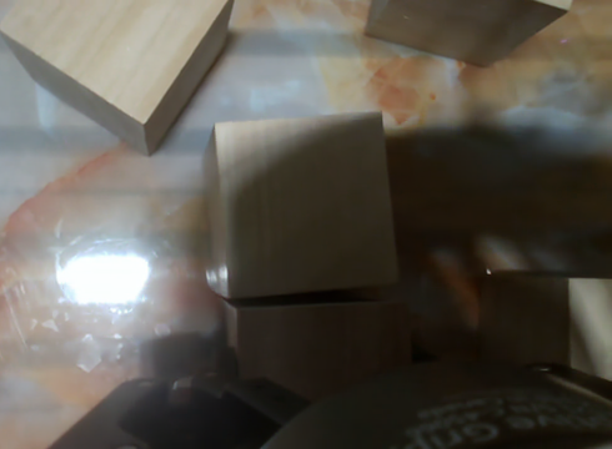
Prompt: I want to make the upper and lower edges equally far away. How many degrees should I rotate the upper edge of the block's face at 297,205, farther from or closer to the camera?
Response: turn it 7 degrees closer to the camera

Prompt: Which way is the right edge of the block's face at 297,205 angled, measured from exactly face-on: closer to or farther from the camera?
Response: farther from the camera

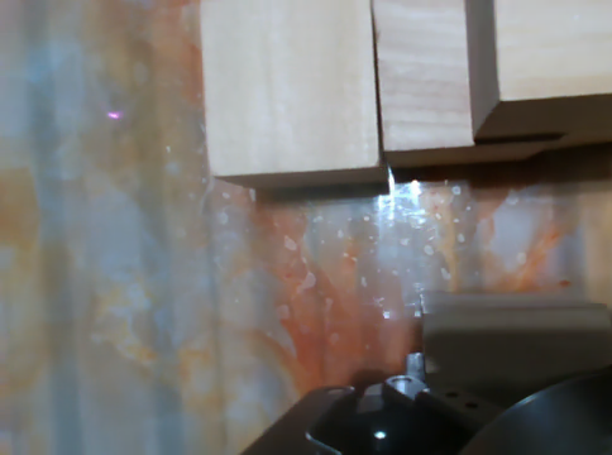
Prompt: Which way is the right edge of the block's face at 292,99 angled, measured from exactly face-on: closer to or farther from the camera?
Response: closer to the camera

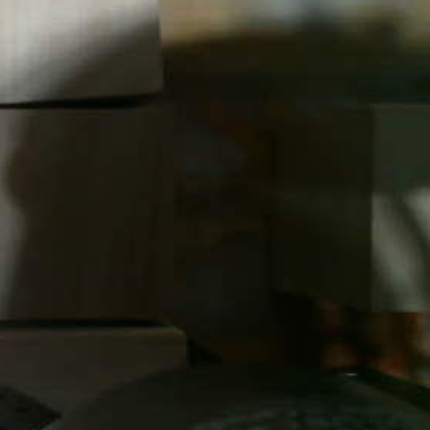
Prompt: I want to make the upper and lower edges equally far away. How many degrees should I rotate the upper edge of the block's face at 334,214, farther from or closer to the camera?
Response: turn it 4 degrees closer to the camera

